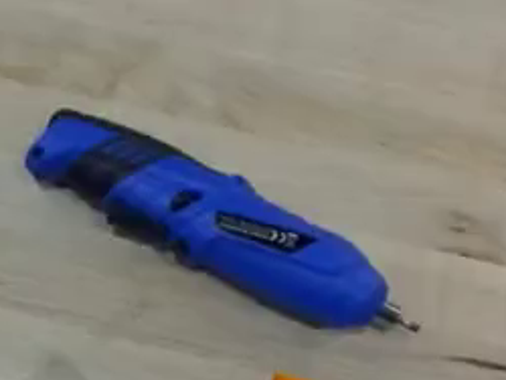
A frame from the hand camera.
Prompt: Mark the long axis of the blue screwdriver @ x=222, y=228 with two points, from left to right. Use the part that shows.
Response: x=39, y=129 and x=416, y=332

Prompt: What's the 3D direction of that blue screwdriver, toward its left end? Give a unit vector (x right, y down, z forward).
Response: [-0.87, -0.48, 0.09]

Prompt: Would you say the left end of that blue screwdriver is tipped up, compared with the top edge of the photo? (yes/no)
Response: yes

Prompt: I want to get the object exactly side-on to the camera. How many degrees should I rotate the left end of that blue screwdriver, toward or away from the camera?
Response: turn it toward the camera by 6°

